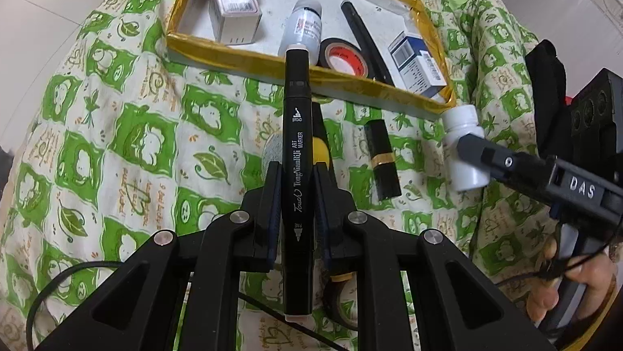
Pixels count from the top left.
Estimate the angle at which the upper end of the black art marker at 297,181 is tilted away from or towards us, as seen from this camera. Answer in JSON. {"direction": "away", "degrees": 10}
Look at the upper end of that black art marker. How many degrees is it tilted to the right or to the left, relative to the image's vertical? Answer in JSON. {"direction": "none", "degrees": 0}
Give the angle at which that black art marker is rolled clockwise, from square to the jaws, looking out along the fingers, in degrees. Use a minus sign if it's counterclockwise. 0
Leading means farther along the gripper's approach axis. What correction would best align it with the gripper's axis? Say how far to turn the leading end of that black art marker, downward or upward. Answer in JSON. {"turn": "down", "degrees": 49}
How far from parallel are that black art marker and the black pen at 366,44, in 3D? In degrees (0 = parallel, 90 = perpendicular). 13 degrees
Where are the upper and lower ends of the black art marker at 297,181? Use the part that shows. 296,46 and 298,315
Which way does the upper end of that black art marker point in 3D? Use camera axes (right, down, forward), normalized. x=-0.02, y=-0.99, z=0.15
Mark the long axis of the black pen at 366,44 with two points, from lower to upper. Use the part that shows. 386,88 and 344,1
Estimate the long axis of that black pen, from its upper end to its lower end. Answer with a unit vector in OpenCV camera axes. x=0.24, y=0.96, z=-0.13
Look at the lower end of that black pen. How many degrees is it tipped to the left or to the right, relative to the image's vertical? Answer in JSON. {"direction": "right", "degrees": 26}
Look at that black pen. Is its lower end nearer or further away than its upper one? Nearer
